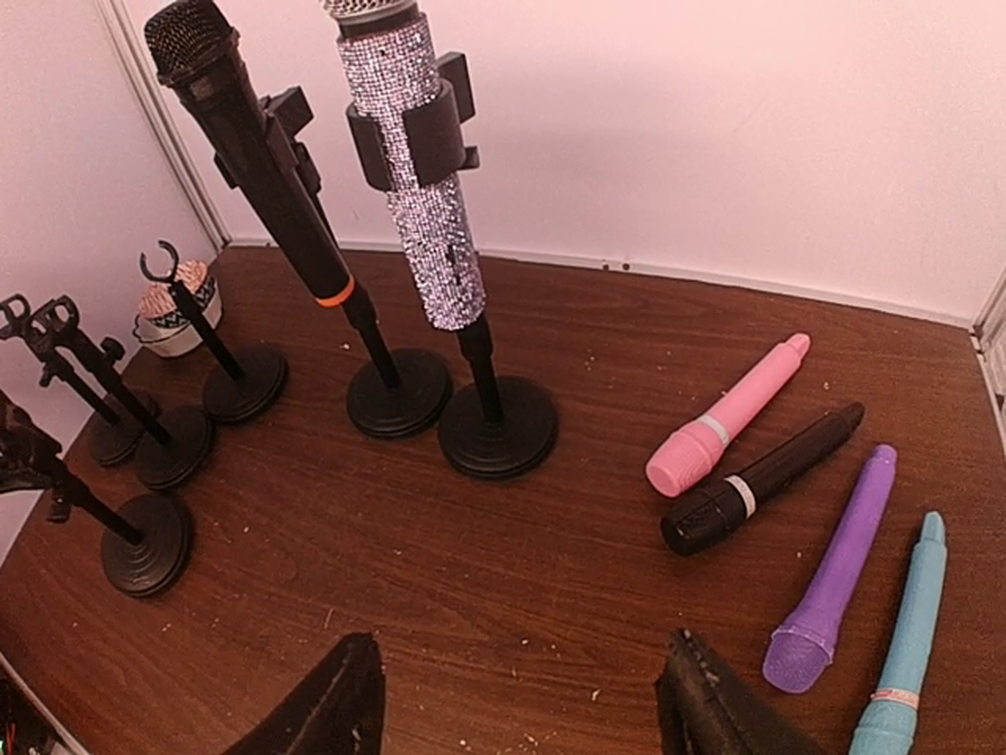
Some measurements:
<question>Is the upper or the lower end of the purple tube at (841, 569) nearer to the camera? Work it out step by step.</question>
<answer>Ends: upper (888, 445); lower (781, 688)
Axis, lower to upper (right, down, forward): (0.67, -0.56, 0.48)
Result: Lower</answer>
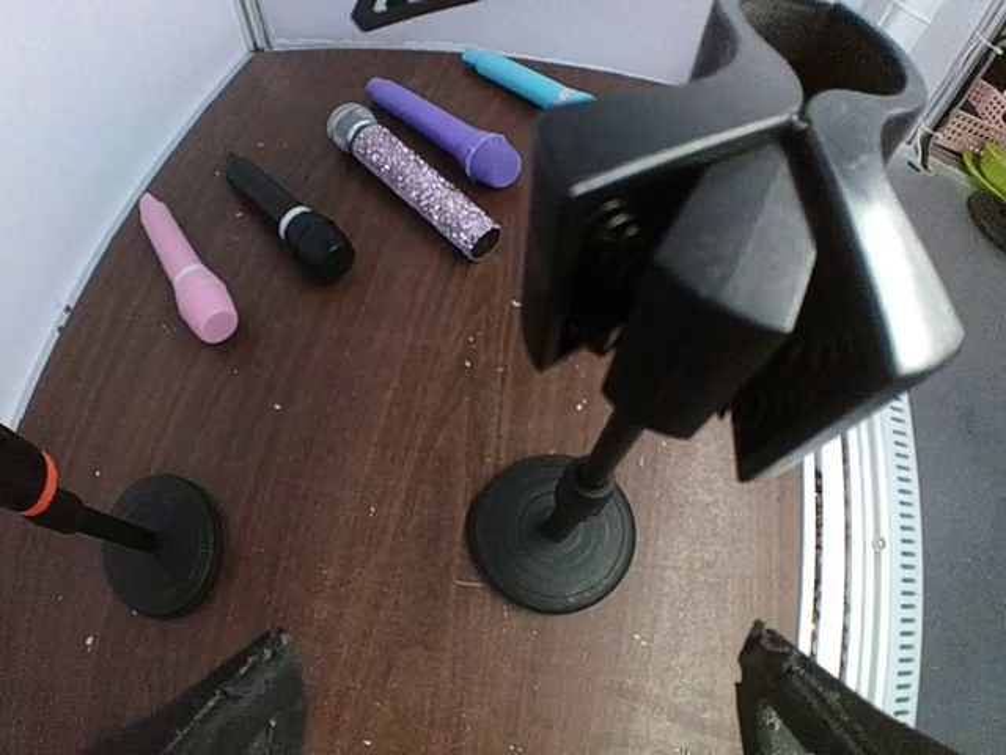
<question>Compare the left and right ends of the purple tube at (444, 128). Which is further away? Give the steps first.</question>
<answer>Ends: right (518, 178); left (369, 81)
Axis, left to right (right, down, forward): (0.65, 0.66, -0.38)
Result: Left</answer>
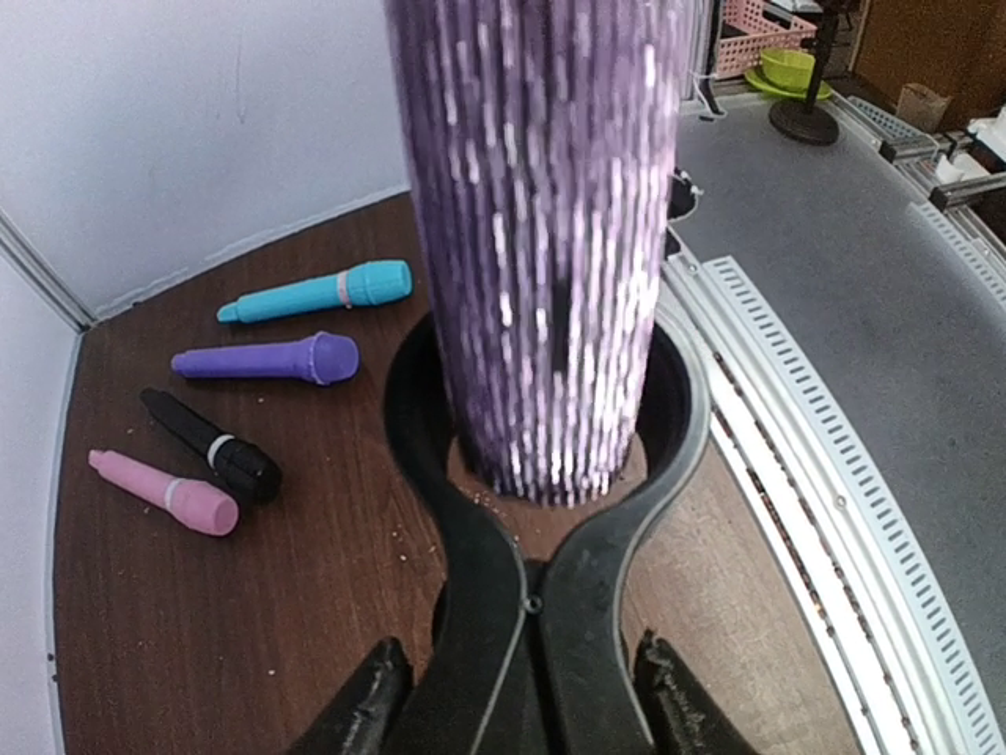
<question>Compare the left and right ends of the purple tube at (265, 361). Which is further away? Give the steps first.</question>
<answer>Ends: right (359, 358); left (172, 365)
Axis, left to right (right, down, forward): (0.97, -0.01, -0.22)
Result: Left</answer>
